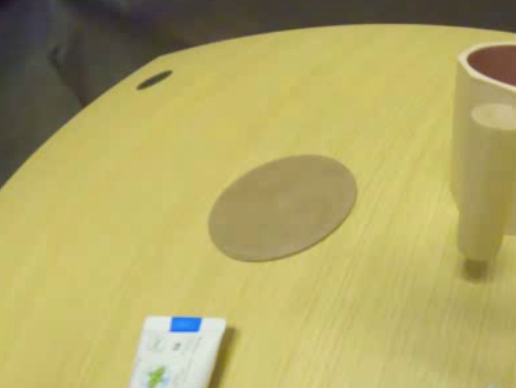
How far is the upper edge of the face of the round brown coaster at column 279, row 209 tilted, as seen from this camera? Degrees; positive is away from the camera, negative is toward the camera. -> 46
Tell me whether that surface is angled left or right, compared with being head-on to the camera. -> left
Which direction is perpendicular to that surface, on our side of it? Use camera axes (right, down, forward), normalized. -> x=-0.33, y=-0.71, z=-0.62
